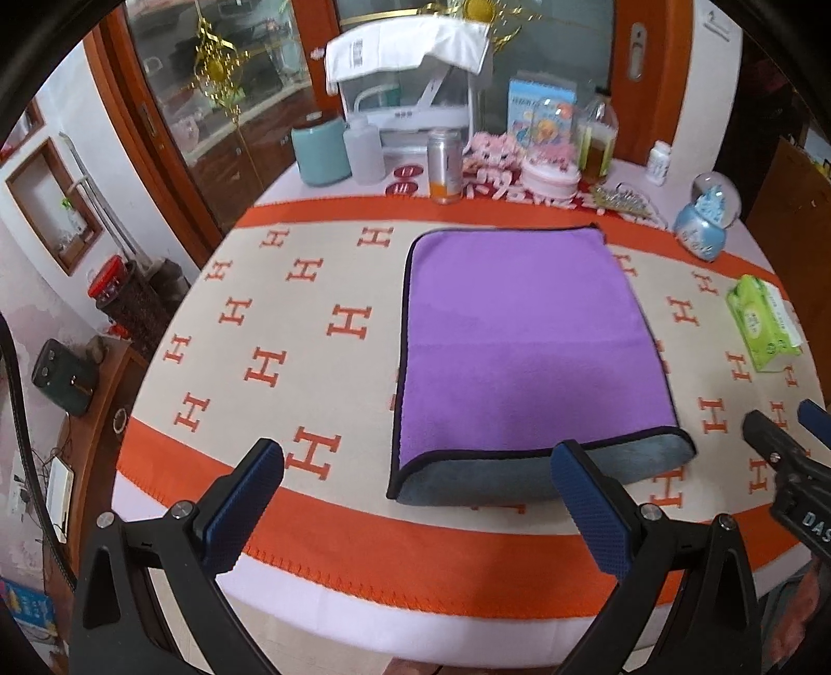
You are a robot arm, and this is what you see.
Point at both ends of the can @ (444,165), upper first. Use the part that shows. (445,129) and (444,202)
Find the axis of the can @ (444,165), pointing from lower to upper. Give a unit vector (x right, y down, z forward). (-0.03, -0.68, -0.73)
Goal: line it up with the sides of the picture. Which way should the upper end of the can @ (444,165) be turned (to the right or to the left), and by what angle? turn it to the left by 1°
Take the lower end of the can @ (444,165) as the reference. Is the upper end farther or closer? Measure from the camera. closer
